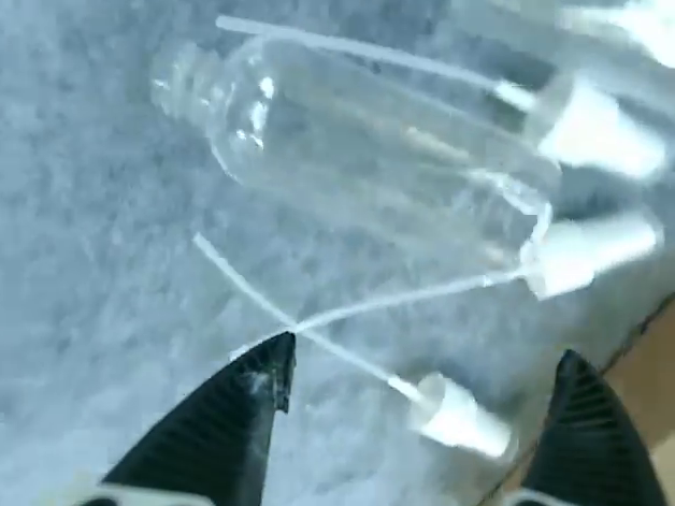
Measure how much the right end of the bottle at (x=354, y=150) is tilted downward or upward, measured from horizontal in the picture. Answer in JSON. {"direction": "down", "degrees": 22}
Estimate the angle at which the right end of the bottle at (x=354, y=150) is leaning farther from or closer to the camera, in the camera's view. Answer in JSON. {"direction": "farther", "degrees": 7}
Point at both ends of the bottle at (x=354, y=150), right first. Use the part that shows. (x=546, y=226) and (x=152, y=69)
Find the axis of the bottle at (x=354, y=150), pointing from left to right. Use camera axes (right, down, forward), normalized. (0.93, 0.34, 0.14)
